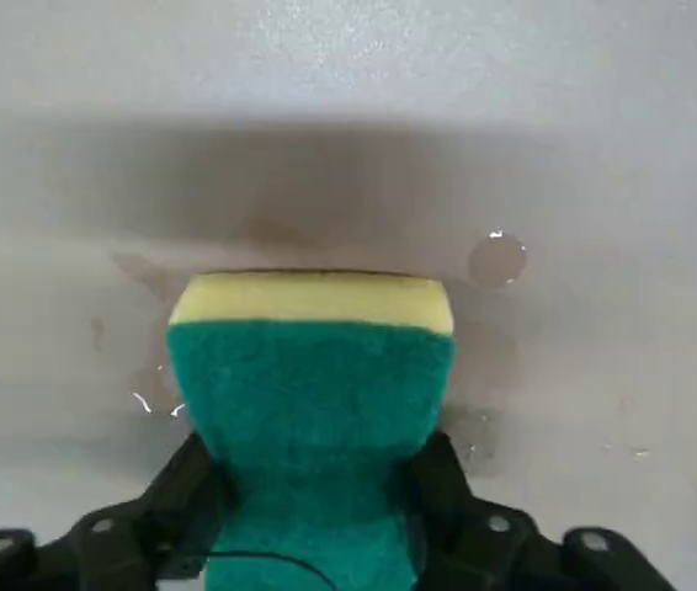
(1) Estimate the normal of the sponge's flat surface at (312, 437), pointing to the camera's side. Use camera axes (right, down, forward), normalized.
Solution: (0.02, 0.34, -0.94)
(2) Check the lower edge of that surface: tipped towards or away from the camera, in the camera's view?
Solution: Away.
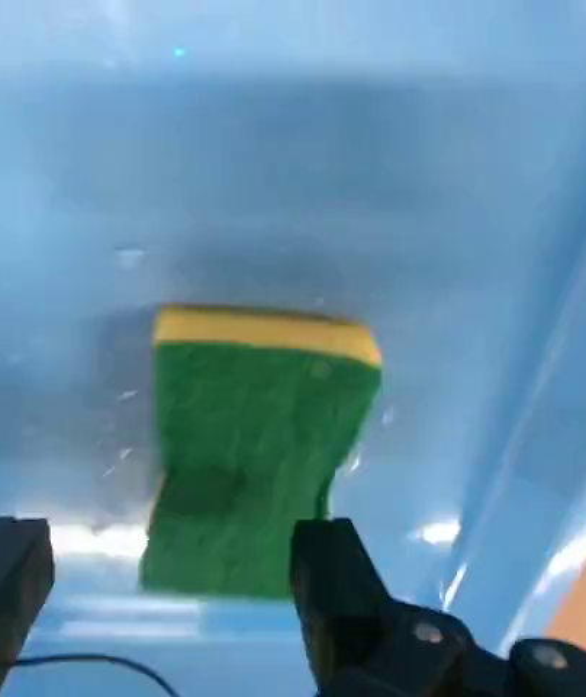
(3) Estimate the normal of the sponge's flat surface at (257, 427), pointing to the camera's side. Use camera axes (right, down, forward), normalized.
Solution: (0.13, 0.44, -0.89)
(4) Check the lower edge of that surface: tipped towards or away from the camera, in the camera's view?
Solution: Away.
